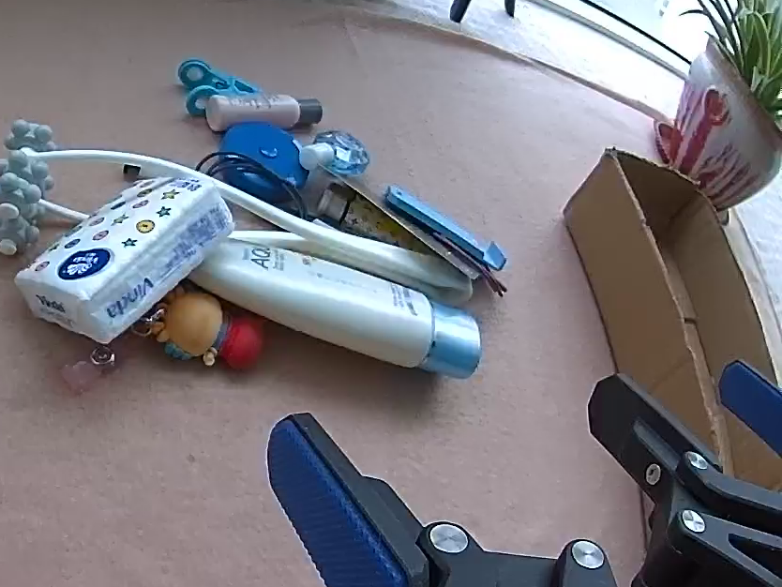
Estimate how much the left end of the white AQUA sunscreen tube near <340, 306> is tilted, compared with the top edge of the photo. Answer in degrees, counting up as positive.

19

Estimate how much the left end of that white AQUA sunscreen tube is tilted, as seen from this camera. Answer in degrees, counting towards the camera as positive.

15

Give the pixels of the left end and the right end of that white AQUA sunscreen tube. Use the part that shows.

<196, 258> and <480, 356>

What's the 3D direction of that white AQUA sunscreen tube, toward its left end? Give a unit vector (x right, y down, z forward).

x=-0.90, y=-0.31, z=-0.32

